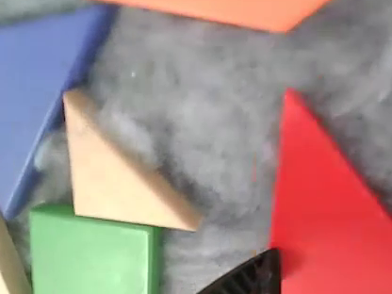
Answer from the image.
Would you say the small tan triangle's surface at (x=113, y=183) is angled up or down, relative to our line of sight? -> down
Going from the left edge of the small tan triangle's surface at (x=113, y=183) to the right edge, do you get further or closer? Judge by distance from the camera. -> closer
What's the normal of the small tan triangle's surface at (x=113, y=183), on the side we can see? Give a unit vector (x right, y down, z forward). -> (-0.24, 0.28, -0.93)
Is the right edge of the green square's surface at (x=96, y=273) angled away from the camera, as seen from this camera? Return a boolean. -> false
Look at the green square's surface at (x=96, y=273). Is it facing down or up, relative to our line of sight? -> down
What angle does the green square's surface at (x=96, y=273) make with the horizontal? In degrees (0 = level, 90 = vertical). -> 2 deg
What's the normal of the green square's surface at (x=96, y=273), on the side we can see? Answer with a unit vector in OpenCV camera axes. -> (-0.26, 0.20, -0.94)
